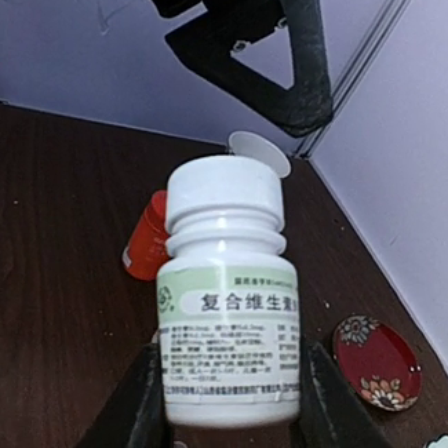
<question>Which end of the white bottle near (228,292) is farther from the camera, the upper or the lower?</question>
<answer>upper</answer>
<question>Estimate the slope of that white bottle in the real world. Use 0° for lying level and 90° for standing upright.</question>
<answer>23°</answer>
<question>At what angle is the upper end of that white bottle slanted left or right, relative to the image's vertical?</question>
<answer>left by 1°</answer>
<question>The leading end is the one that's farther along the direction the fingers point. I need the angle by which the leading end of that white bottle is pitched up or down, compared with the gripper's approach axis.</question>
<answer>up by 32°</answer>
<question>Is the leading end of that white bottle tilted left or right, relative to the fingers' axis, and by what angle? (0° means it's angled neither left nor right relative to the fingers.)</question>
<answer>0°</answer>
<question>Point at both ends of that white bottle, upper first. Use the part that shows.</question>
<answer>(225,156) and (230,428)</answer>
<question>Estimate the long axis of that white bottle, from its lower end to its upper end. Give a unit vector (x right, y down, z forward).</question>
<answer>x=-0.01, y=-0.93, z=0.36</answer>
